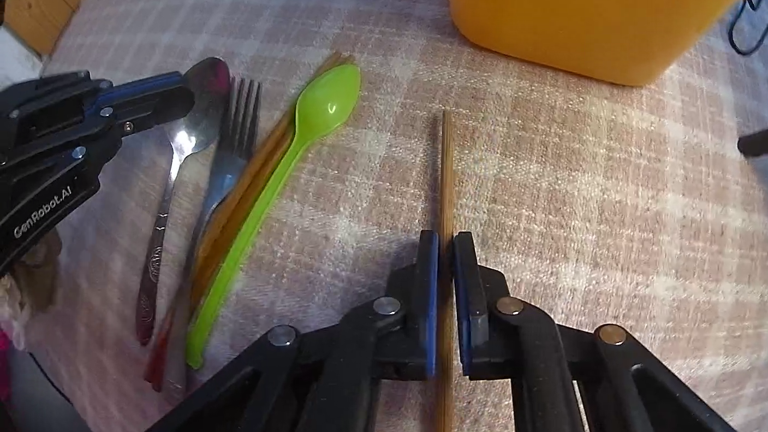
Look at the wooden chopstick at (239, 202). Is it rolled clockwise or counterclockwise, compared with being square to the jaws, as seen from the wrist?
Clockwise
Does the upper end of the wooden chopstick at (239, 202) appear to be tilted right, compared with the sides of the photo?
Yes
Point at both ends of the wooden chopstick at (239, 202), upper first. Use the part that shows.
(304, 102) and (187, 308)
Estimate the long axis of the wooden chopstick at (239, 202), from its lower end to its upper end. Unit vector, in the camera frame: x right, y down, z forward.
[0.52, -0.85, 0.02]
